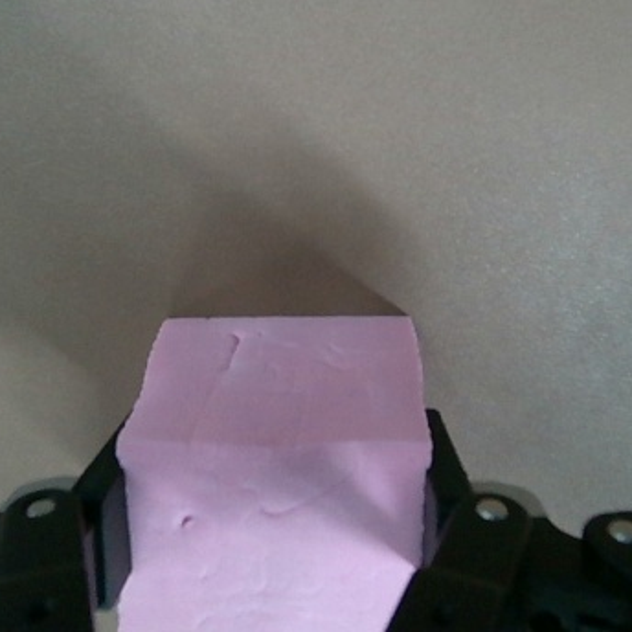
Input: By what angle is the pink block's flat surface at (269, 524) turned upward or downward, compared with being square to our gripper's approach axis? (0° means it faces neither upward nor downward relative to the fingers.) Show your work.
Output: Normal (right, down, forward): x=-0.01, y=0.35, z=-0.94
Fingers: x=0.02, y=-0.25, z=0.97
Result: Downward by 6 degrees.
